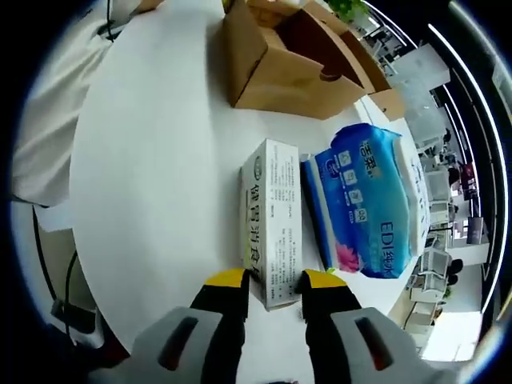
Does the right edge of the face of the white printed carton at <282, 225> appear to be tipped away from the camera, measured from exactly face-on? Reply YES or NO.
YES
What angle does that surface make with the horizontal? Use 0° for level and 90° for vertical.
5 degrees
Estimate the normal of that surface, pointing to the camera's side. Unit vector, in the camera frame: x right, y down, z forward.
x=0.31, y=-0.18, z=-0.94
